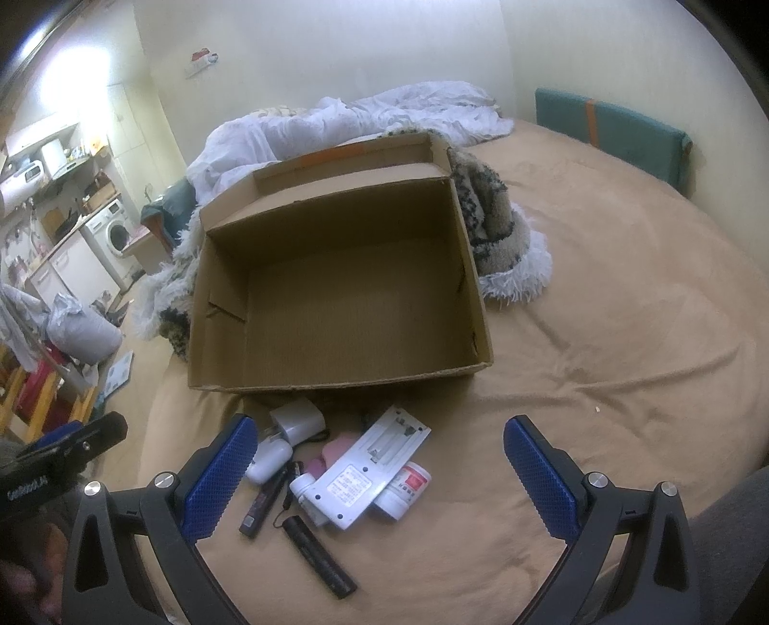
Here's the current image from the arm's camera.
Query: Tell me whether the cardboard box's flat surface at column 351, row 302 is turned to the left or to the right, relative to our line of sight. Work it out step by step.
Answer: Normal (right, down, forward): (-0.17, -0.29, -0.94)
Result: Left.
